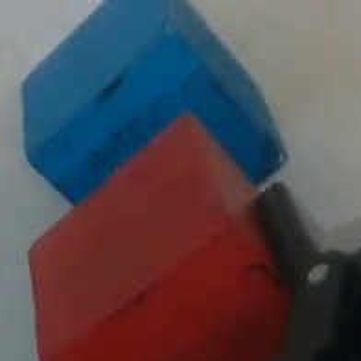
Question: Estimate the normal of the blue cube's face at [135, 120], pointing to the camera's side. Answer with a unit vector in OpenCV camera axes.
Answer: [0.04, 0.43, -0.90]

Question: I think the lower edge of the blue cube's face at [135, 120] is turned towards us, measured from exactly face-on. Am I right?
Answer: no

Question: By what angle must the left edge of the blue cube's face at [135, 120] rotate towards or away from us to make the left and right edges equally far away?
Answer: 0 degrees

